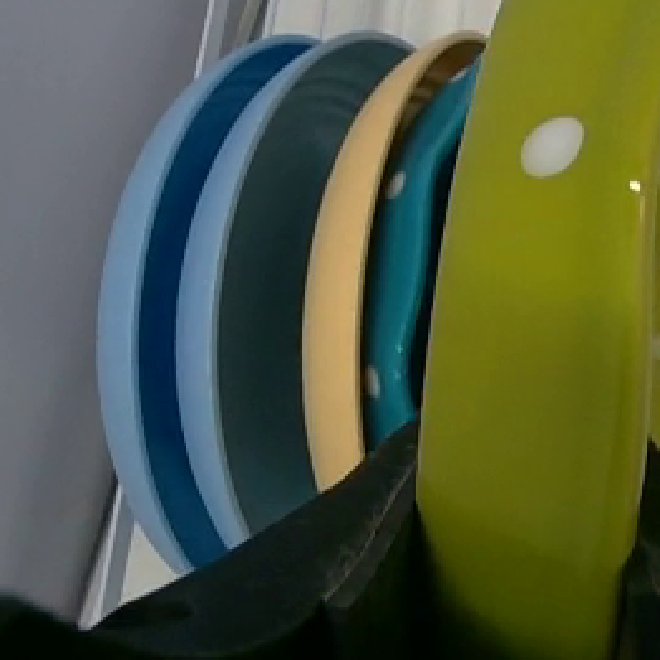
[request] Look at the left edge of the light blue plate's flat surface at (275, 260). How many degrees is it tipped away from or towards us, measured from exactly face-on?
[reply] 53° towards us
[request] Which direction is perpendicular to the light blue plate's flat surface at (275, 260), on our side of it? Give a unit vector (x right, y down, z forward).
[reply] [0.83, 0.03, -0.55]
